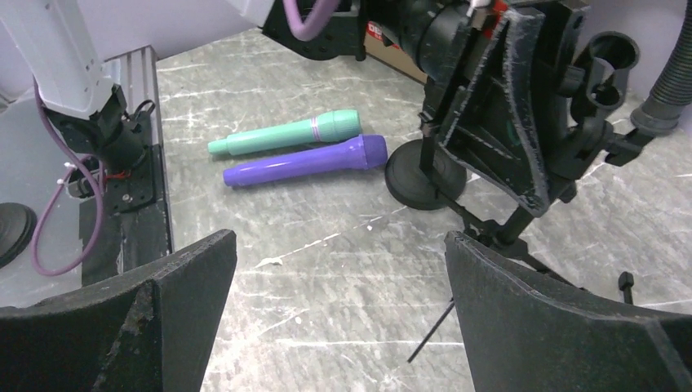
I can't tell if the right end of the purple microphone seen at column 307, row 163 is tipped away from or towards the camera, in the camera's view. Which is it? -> Towards the camera
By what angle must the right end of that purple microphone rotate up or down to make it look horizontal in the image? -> Turn it down by 10 deg
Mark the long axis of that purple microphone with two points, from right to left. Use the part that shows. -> column 386, row 148 and column 223, row 178
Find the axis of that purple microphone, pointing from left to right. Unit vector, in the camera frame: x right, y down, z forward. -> x=0.98, y=-0.16, z=-0.15
